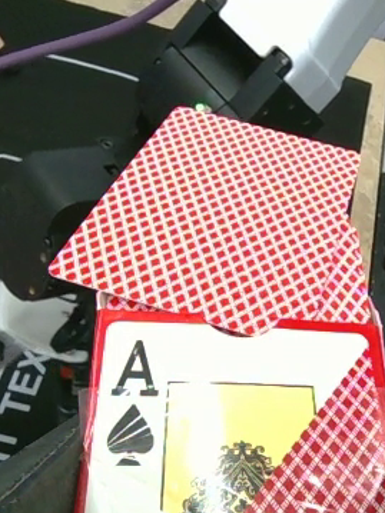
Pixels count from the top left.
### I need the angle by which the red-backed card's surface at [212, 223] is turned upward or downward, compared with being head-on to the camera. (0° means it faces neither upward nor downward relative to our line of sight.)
Upward by 47°

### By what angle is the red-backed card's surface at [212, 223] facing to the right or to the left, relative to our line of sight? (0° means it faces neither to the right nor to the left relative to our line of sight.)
To the right by 7°

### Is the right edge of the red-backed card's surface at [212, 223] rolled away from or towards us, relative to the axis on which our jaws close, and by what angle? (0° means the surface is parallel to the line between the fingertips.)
Away from us by 9°

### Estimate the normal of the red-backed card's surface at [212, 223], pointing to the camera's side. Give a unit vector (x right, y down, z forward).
[0.06, -0.69, -0.72]

